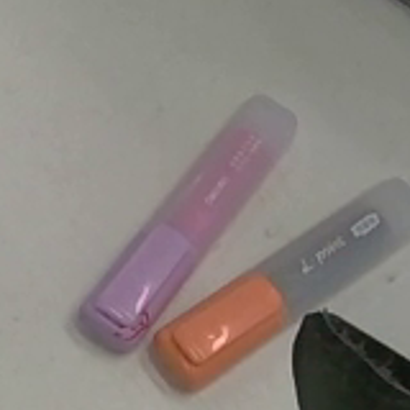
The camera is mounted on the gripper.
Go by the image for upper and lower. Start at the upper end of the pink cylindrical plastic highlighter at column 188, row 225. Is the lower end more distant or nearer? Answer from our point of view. Nearer
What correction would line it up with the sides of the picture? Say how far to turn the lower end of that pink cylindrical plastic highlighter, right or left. Turn it right by 38 degrees
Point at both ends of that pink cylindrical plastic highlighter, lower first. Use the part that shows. column 97, row 342 and column 280, row 105
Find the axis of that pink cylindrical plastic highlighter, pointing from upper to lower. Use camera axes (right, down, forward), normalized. x=-0.50, y=0.66, z=-0.56
